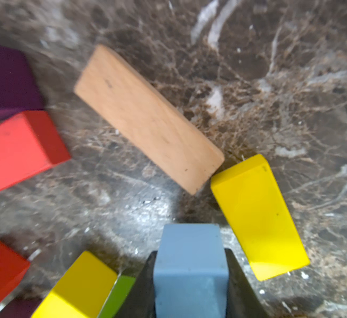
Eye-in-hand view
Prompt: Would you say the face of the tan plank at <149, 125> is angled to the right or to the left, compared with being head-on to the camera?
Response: Left.

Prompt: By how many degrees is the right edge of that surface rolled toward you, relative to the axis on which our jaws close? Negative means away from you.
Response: 5

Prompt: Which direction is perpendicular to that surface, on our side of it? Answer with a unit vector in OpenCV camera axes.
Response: (-0.19, 0.28, -0.94)

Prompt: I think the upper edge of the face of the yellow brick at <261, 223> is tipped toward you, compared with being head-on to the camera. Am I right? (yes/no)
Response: Yes.

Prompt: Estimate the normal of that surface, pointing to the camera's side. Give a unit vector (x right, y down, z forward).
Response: (-0.19, 0.29, -0.94)

